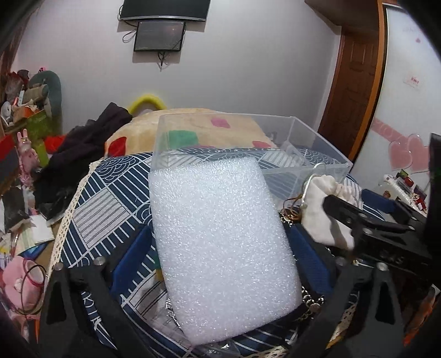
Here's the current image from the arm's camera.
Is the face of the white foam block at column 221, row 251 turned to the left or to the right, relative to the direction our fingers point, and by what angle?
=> Right by 9°.
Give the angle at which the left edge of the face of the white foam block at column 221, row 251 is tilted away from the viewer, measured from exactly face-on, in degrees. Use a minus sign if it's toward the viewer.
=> -8
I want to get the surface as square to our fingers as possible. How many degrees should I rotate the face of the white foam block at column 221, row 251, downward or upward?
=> Turn it down by 42°.
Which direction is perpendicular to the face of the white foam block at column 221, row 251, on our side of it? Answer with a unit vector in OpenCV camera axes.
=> (0.13, -0.44, -0.89)
